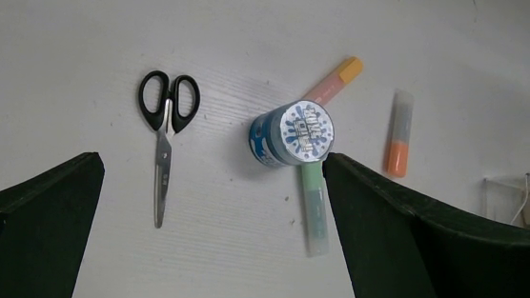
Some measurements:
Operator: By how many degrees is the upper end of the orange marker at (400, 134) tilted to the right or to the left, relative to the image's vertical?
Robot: 7 degrees right
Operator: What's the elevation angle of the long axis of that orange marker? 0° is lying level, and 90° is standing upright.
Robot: 9 degrees
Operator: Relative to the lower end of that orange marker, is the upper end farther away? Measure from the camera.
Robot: yes
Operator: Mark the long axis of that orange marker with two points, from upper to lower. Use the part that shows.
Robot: (405, 91) and (395, 176)
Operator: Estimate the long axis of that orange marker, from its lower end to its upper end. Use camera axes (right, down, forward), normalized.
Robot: (0.27, -0.87, 0.41)
